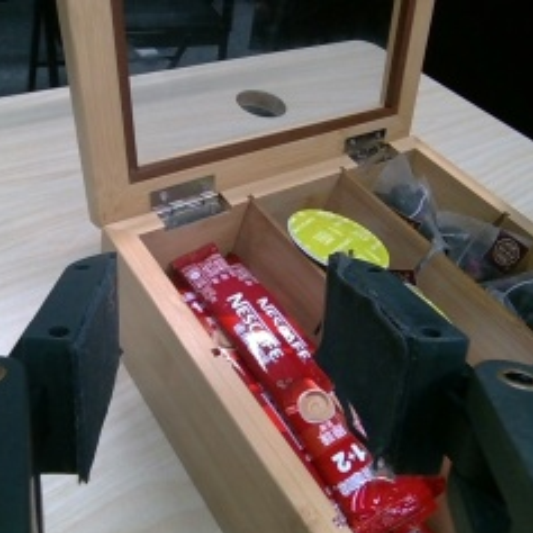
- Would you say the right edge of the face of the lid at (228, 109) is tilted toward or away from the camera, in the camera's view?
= Away.
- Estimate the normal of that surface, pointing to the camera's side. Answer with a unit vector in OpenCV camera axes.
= x=0.68, y=0.26, z=-0.68
